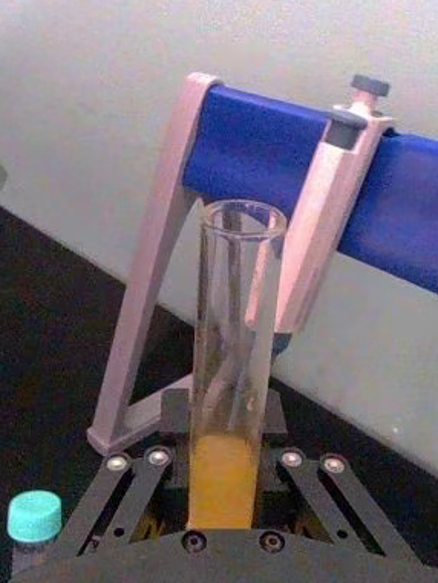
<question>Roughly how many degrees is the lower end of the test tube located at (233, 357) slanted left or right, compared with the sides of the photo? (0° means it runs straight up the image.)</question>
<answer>7° left</answer>
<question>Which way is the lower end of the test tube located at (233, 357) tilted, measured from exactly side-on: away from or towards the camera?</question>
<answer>away</answer>
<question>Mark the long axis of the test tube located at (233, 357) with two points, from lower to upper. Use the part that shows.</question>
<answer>(211, 530) and (253, 201)</answer>
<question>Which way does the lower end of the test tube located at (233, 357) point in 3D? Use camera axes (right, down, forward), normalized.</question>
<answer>[-0.10, 0.86, 0.49]</answer>
